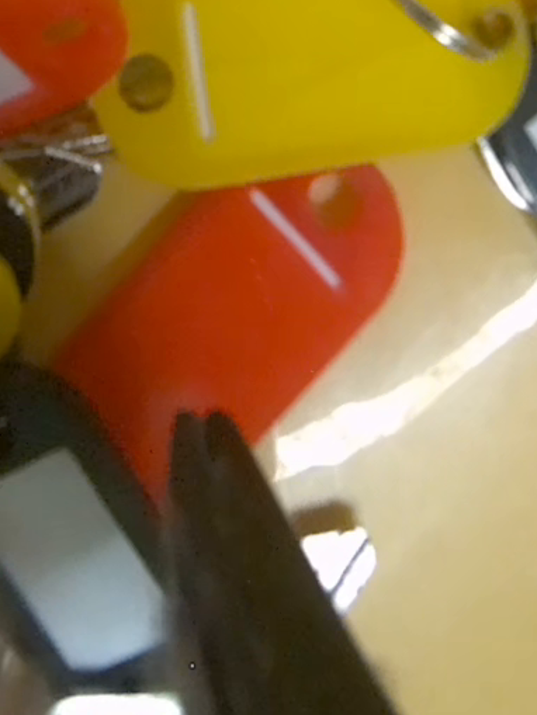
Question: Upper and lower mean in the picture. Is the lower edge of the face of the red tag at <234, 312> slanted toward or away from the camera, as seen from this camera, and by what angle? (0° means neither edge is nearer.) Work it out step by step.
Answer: Normal (right, down, forward): x=0.21, y=0.42, z=-0.88
Result: 24° away

